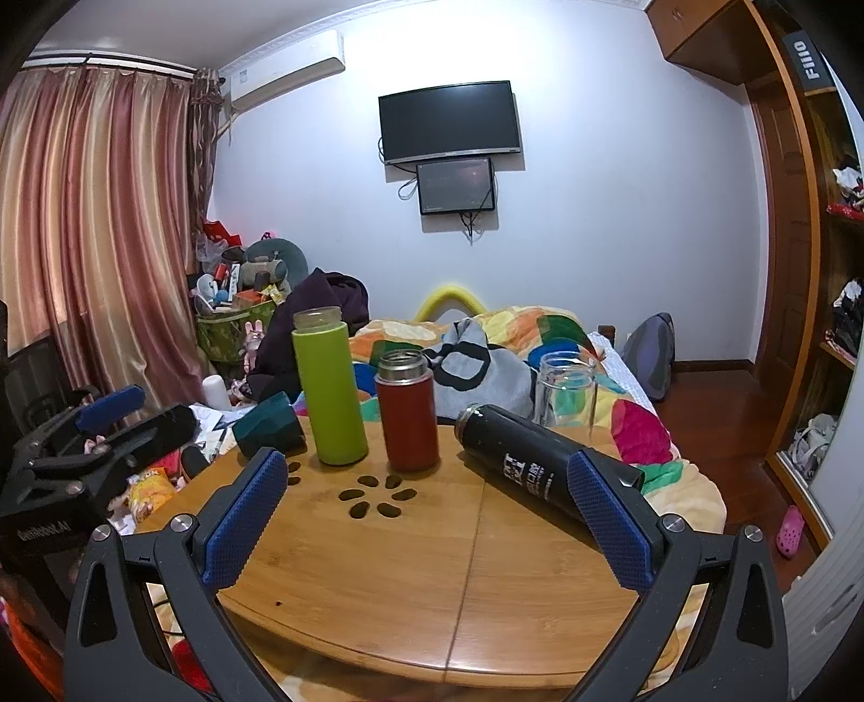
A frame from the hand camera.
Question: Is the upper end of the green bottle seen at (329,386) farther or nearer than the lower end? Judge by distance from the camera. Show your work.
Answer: Ends: upper (317,308); lower (345,464)
Axis, lower to upper (right, down, forward): (-0.07, -0.96, -0.26)
Result: Nearer.

